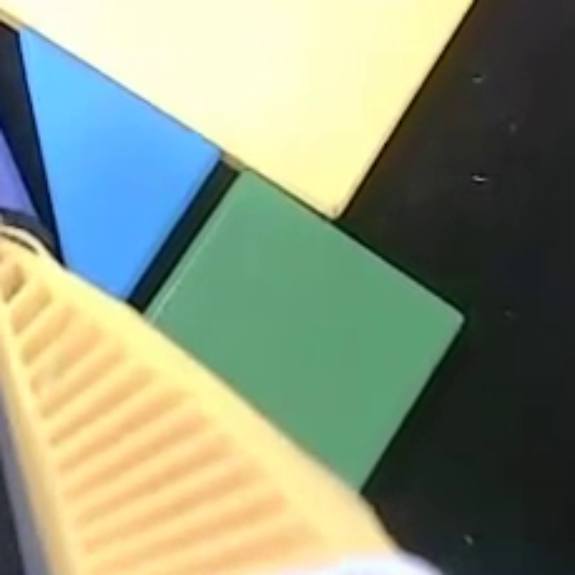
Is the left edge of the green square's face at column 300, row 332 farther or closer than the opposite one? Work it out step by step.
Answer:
Normal (right, down, forward): [0.21, -0.05, -0.98]
Result: closer
